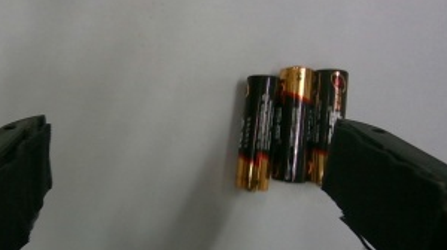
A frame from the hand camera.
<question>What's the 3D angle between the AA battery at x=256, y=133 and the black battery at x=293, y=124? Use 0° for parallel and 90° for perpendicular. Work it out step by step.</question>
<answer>Ends: upper x=260, y=75; lower x=252, y=191
Axis, lower to upper (right, down, forward): [0.07, -1.00, -0.01]
Other ends: upper x=297, y=66; lower x=288, y=181
Other axis, lower to upper: [0.08, -1.00, 0.02]
Result: 2 degrees</answer>
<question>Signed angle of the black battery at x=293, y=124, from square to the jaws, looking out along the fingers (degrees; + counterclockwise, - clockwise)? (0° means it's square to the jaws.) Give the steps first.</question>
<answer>Ends: upper x=297, y=66; lower x=288, y=181
Axis, lower to upper (right, down, forward): [0.08, -1.00, 0.02]
Fingers: [-0.19, -0.31, 0.93]
Result: -5</answer>
